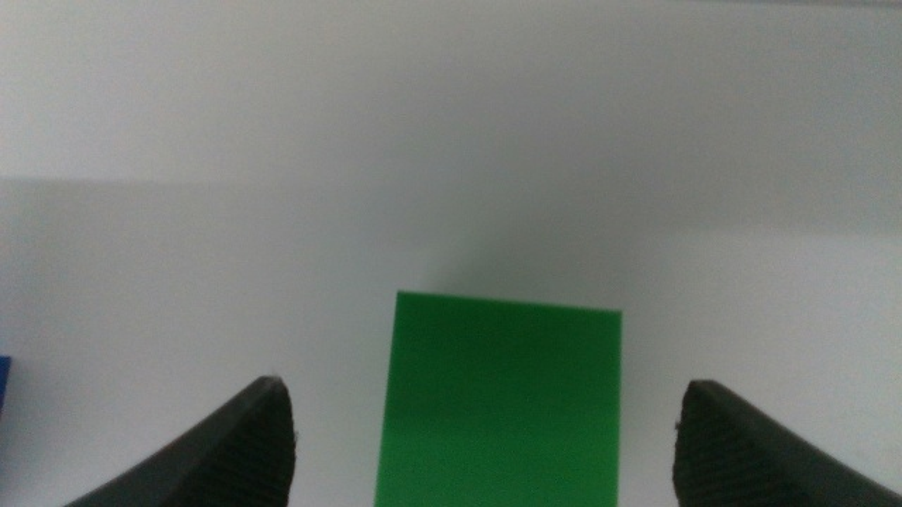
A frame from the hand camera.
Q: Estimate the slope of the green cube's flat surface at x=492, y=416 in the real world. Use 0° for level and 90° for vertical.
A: 1 deg.
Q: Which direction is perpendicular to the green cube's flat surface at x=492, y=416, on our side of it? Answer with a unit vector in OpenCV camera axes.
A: (0.03, -0.25, -0.97)
